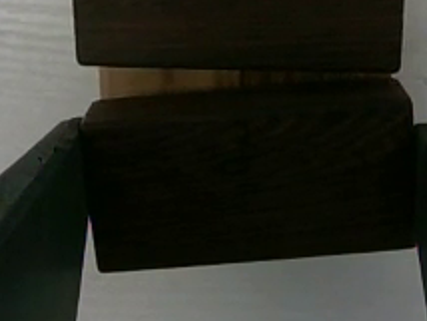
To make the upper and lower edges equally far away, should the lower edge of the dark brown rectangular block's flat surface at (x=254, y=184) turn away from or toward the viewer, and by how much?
Turn it toward the viewer by 24 degrees.

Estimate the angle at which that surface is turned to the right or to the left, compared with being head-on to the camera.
0 degrees.

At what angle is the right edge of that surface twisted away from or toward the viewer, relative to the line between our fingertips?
Away from the viewer by 1 degree.

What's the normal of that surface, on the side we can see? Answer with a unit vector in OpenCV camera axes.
(-0.05, 0.38, -0.92)

